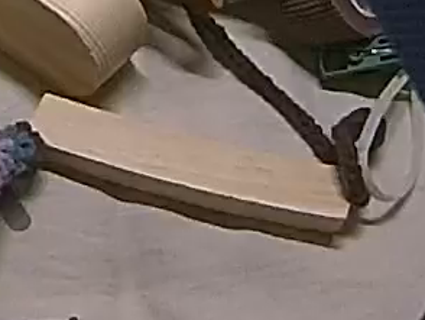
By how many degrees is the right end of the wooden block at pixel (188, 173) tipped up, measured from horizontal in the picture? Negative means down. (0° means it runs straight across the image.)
-15
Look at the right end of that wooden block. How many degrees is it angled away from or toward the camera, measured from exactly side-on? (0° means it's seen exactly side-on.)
0°
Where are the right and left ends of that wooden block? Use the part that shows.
(351, 208) and (29, 125)
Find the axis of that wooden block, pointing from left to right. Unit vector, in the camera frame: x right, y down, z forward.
[0.95, 0.30, 0.03]
